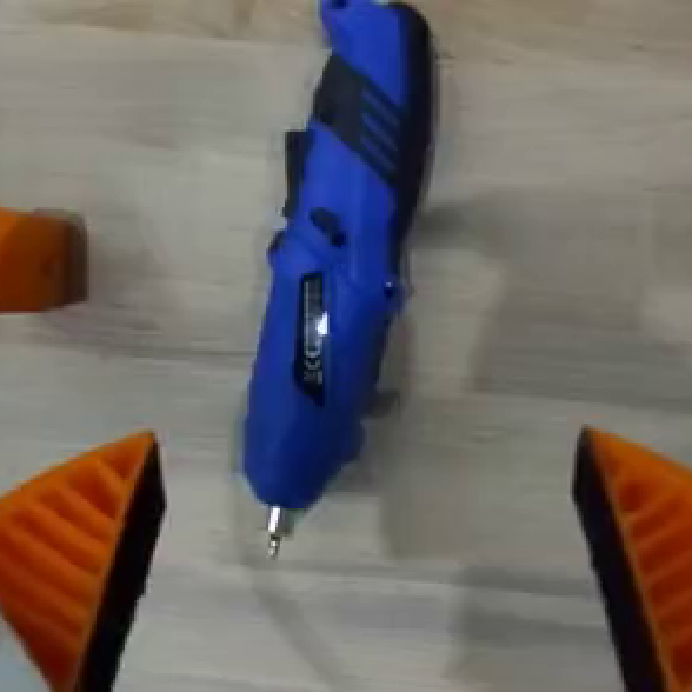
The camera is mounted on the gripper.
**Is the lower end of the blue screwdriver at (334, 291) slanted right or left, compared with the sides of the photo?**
Left

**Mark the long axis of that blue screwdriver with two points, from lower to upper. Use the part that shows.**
(274, 557) and (400, 3)

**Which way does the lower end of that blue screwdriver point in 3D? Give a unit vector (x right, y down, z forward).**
[-0.23, 0.97, 0.03]

